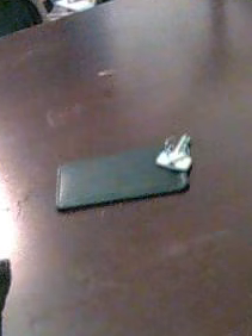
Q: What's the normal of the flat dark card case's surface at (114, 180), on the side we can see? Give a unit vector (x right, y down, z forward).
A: x=-0.18, y=-0.82, z=-0.54
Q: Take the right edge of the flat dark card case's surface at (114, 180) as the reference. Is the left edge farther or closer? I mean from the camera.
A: Farther
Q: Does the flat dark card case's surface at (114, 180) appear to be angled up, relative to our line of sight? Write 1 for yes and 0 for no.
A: 1
